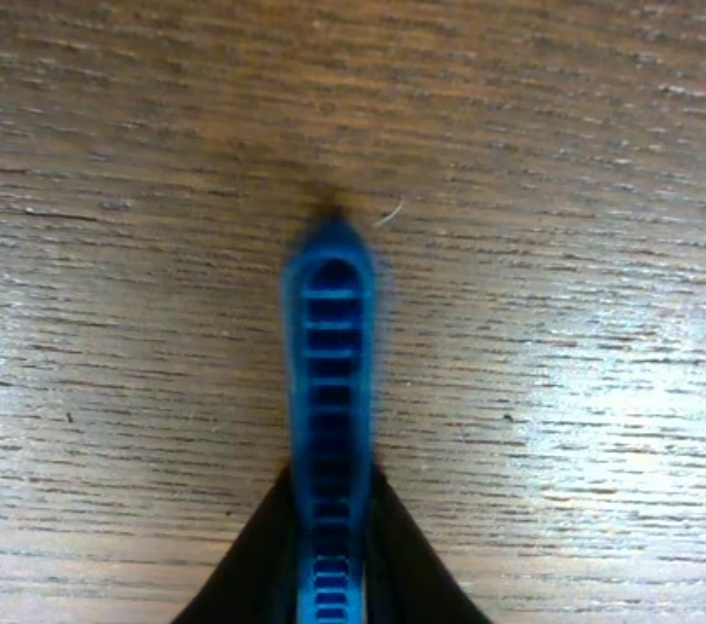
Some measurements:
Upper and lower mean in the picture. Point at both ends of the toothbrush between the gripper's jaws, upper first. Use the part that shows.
(327, 219) and (331, 623)
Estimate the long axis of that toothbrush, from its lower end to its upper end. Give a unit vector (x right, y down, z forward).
(0.01, -0.93, -0.38)
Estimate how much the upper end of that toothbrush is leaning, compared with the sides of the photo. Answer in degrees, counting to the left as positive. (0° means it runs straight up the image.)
1
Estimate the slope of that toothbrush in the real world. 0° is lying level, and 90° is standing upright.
8°
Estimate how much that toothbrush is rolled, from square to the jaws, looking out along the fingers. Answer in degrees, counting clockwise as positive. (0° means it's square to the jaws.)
-1
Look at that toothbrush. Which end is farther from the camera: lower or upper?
The lower end
